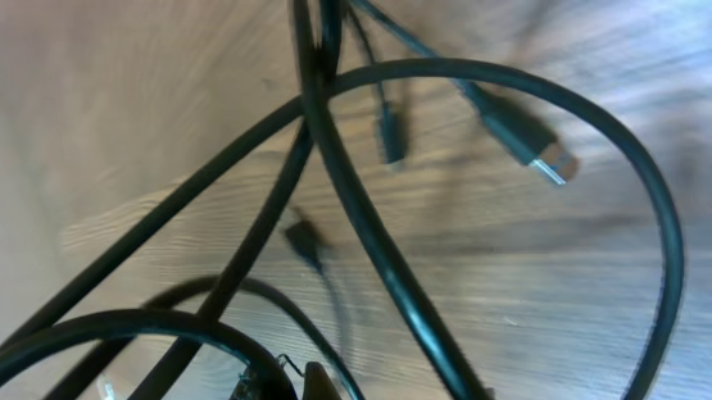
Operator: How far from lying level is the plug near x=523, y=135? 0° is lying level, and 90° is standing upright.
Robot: 4 degrees
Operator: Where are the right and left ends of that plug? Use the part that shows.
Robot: x=571, y=178 and x=477, y=94
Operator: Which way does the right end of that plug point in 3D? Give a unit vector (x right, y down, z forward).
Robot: (0.65, 0.72, -0.23)
